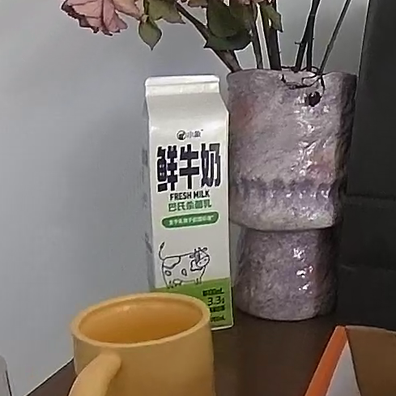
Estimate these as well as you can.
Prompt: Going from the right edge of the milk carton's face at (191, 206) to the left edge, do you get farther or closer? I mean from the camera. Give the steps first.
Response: Normal (right, down, forward): [0.21, 0.14, -0.97]
Result: Closer.

